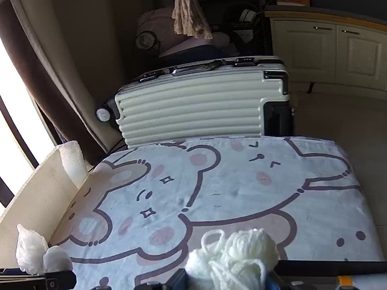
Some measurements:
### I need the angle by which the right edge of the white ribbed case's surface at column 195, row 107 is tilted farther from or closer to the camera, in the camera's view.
closer to the camera by 13°

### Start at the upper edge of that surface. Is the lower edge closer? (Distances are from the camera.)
no

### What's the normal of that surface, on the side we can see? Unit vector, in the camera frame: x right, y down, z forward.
x=-0.22, y=0.53, z=-0.82

